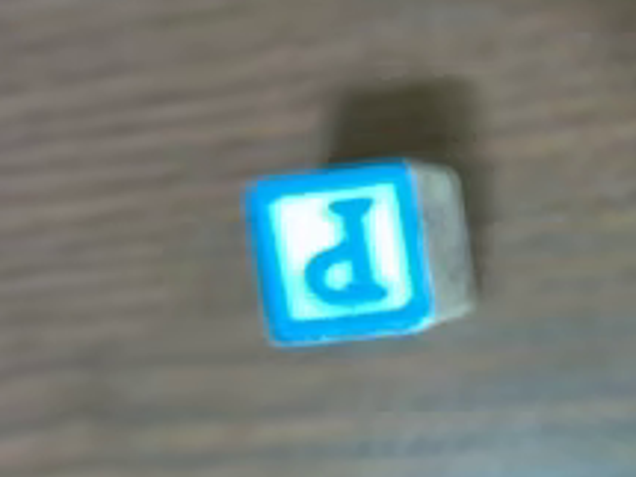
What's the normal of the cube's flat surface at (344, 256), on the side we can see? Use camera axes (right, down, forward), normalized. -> [-0.38, 0.00, -0.92]
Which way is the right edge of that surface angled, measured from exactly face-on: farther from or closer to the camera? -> Closer to the camera.
